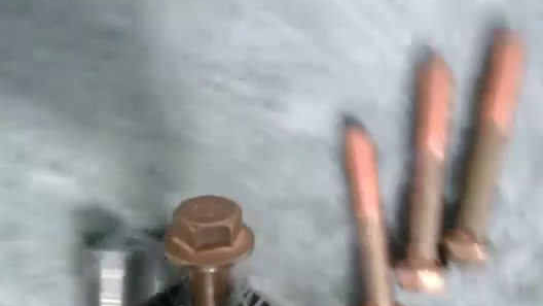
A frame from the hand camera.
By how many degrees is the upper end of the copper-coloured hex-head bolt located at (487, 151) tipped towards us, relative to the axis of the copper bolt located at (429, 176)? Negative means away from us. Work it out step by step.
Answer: Ends: upper (513, 29); lower (463, 262)
Axis, lower to upper (right, down, forward): (0.12, -0.99, -0.04)
Other ends: upper (439, 54); lower (419, 291)
Other axis, lower to upper: (0.00, -1.00, -0.06)
Result: -3
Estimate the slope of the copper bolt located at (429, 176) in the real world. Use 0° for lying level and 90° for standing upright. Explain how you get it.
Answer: Ends: upper (439, 54); lower (419, 291)
Axis, lower to upper (right, down, forward): (0.00, -1.00, -0.06)
Up: (0.15, 0.14, -0.98)
Result: 5 degrees.
